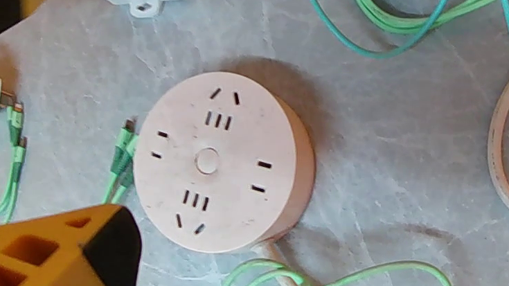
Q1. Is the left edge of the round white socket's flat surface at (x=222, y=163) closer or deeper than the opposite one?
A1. deeper

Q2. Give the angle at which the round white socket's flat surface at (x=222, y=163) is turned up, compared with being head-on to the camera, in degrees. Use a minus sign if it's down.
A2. 10

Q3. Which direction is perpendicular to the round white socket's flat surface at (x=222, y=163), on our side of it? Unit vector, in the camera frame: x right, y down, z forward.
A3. [-0.39, -0.20, -0.90]

